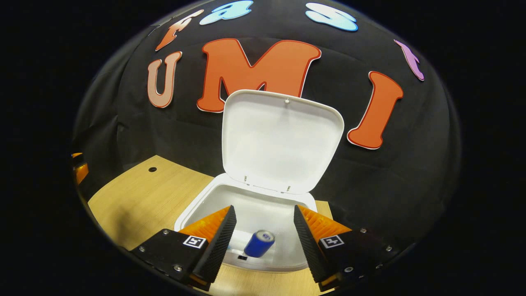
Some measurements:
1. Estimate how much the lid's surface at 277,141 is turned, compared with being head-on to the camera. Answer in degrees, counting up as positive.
-21
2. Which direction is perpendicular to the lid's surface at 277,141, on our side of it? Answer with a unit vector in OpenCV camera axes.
(-0.20, 0.41, -0.89)
